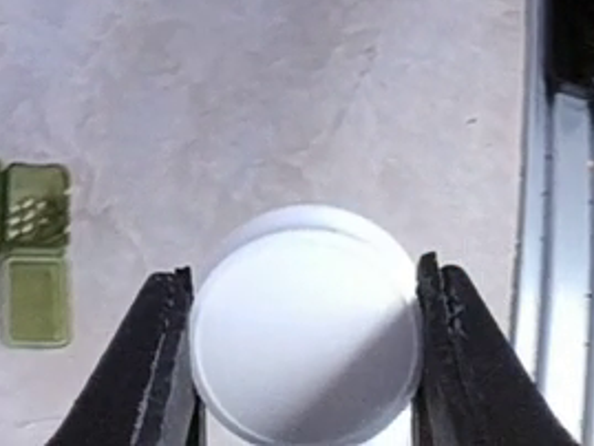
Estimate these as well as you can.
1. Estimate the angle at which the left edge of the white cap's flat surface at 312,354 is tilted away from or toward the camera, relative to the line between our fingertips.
0 deg
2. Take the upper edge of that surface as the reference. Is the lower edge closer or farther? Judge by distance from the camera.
farther
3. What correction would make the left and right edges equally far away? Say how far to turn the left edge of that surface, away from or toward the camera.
0 deg
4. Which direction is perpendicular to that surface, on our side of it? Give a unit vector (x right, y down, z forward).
[-0.01, 0.08, -1.00]
